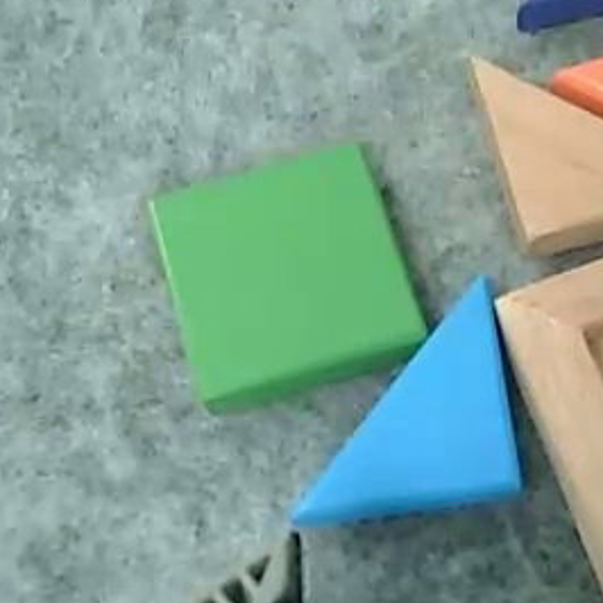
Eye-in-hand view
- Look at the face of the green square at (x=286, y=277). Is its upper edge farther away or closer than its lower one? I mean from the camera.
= farther away
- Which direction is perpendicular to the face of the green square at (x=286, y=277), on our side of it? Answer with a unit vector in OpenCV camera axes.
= x=-0.04, y=-0.35, z=-0.94
